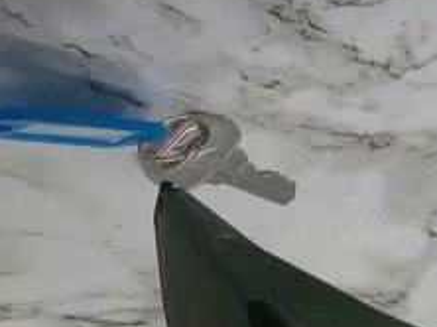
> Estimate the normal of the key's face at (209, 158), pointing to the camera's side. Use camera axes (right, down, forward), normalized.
x=0.35, y=0.73, z=-0.59
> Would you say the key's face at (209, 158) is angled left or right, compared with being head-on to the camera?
right
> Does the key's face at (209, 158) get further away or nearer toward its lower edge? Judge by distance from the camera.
further away
